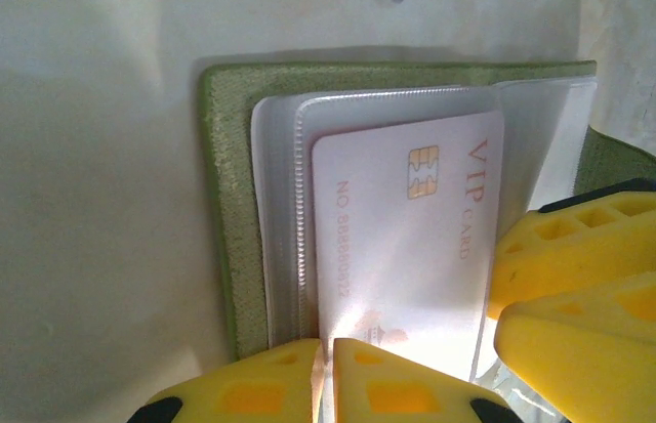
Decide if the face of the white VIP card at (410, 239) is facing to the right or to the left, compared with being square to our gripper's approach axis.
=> right
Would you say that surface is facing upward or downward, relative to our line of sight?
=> down
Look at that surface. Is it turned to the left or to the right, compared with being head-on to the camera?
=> right
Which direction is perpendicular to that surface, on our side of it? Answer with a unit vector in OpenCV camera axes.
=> x=0.52, y=0.28, z=-0.81
